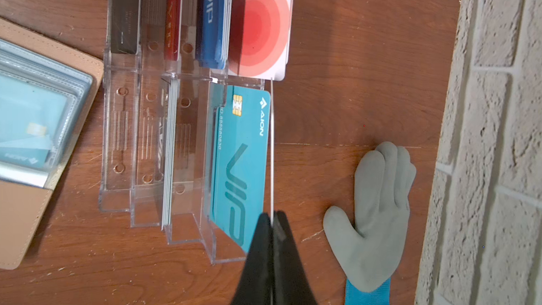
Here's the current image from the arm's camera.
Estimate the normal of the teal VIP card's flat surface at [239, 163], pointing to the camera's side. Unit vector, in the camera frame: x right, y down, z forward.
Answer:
[-0.54, 0.23, -0.81]
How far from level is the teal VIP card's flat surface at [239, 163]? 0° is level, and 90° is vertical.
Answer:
53°
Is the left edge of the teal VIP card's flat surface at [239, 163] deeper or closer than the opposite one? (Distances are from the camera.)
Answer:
deeper
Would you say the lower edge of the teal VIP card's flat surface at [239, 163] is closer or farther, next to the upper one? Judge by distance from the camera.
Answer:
farther
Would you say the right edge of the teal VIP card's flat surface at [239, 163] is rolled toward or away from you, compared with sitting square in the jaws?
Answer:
toward
